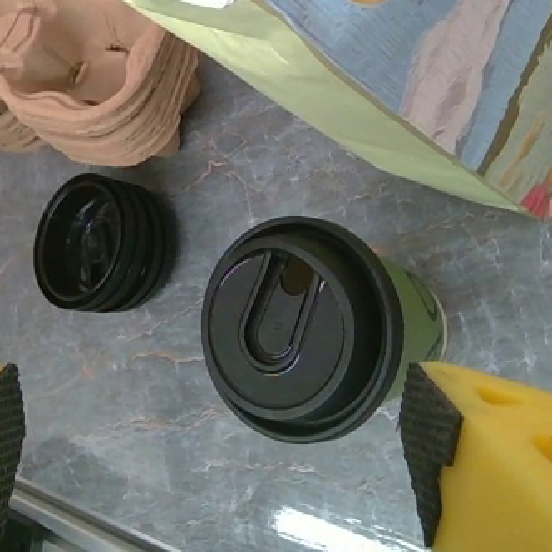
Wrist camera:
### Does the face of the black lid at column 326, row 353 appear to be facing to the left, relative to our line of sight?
yes

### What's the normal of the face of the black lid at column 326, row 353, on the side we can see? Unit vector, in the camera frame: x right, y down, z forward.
(-0.57, -0.13, -0.81)

